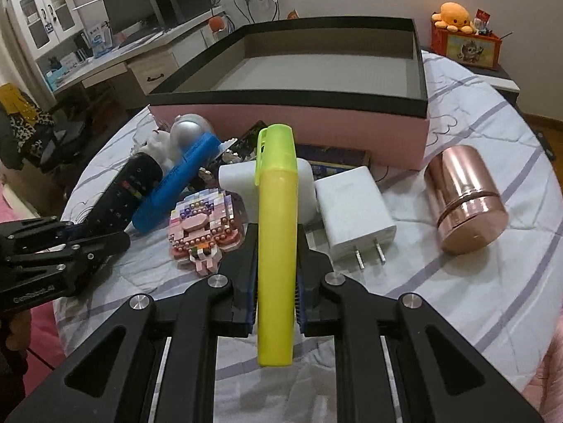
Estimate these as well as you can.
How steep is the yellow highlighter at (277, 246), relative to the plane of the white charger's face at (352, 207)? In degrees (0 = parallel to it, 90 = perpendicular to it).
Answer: 21 degrees
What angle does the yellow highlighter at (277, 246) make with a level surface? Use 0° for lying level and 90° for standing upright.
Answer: 22 degrees
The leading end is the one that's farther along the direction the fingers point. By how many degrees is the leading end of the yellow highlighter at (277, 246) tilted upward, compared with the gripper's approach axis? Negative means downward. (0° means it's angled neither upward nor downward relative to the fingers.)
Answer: 53
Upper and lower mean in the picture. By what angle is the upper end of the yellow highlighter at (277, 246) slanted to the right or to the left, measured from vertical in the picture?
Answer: 2 degrees to the right
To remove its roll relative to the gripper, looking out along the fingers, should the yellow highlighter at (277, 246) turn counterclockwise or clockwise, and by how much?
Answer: turn it 3 degrees counterclockwise
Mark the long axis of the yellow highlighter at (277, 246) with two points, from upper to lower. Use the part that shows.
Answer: (281, 124) and (273, 366)
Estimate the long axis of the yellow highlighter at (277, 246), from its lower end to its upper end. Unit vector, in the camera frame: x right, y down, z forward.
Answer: [0.03, -0.98, 0.22]
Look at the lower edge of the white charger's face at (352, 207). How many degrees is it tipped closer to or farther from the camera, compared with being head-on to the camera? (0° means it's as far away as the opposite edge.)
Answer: 34 degrees closer to the camera
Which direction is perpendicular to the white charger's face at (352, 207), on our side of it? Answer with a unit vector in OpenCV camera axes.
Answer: [-0.24, -0.55, -0.80]
